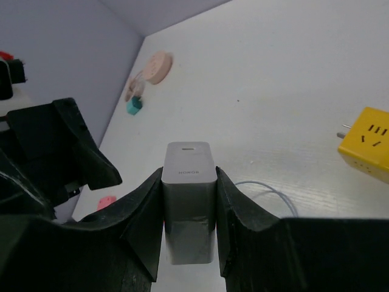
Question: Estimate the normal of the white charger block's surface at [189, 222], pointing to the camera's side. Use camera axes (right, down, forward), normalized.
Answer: (0.06, 0.37, -0.93)

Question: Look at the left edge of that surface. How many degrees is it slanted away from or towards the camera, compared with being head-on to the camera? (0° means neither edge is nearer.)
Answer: Towards by 3°

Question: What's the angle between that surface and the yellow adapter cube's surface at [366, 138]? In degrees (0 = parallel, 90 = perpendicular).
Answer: 65°

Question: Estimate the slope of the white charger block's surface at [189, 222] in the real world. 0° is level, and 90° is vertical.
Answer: 63°

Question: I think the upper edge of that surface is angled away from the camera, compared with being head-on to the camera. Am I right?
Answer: No

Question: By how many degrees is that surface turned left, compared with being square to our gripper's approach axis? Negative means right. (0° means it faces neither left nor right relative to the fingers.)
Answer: -6

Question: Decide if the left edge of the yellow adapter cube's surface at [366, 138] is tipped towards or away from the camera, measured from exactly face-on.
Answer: Away

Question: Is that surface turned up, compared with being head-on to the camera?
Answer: Yes

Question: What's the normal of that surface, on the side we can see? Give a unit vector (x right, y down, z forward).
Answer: (-0.67, -0.37, -0.65)

